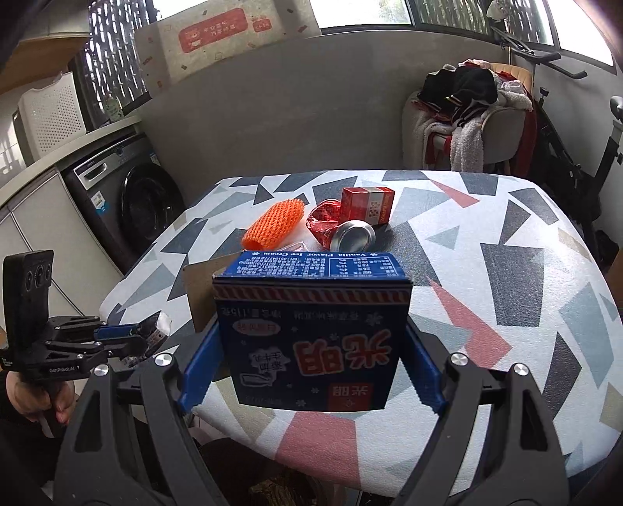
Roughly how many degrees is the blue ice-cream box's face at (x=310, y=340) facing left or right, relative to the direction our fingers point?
3 degrees left
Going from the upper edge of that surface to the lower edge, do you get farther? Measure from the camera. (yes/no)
yes
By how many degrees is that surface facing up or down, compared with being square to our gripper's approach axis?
1 degree up
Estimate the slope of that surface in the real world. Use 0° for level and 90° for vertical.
64 degrees
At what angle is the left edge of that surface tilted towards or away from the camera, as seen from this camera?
4 degrees away from the camera
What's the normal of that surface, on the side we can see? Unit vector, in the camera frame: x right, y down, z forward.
[-0.05, 0.25, -0.97]
